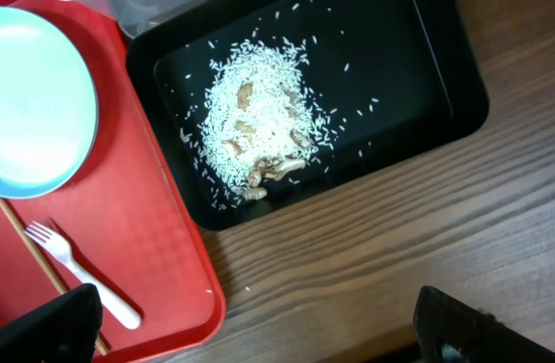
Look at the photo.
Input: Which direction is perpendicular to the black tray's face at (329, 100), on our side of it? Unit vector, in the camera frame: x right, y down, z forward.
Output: x=-0.04, y=0.14, z=-0.99
